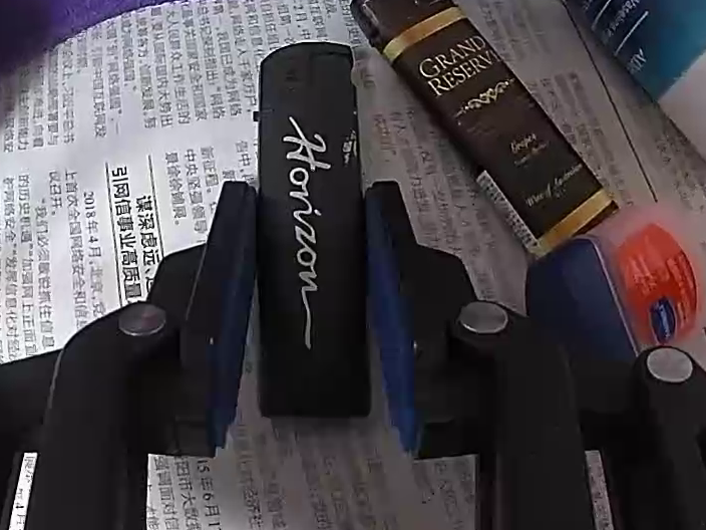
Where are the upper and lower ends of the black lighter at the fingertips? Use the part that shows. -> <306, 42> and <313, 418>
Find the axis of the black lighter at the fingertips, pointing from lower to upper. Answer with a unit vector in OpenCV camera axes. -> x=-0.04, y=-0.98, z=0.18
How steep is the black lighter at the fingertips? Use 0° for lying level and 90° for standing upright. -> 1°.
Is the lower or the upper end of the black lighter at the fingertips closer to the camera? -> Lower.
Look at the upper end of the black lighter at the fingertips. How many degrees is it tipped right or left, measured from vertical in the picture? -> 1° left.
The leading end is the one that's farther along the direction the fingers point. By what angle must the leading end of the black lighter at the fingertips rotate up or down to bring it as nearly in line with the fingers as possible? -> Turn it 44° down.
